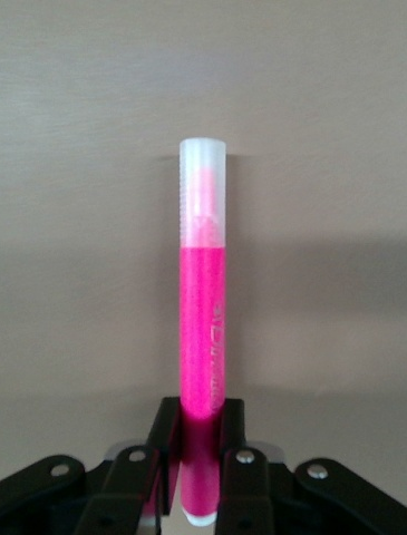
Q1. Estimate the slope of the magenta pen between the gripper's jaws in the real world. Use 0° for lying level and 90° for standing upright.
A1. 7 degrees

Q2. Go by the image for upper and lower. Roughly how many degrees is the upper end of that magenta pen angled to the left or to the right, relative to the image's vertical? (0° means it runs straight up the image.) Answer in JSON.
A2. {"direction": "none", "degrees": 0}

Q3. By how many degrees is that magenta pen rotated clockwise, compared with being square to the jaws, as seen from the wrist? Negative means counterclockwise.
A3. 1

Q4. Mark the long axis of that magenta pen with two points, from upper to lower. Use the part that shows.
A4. <203, 138> and <201, 525>

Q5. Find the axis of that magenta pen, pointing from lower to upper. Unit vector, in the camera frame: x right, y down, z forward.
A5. x=0.01, y=-1.00, z=-0.06

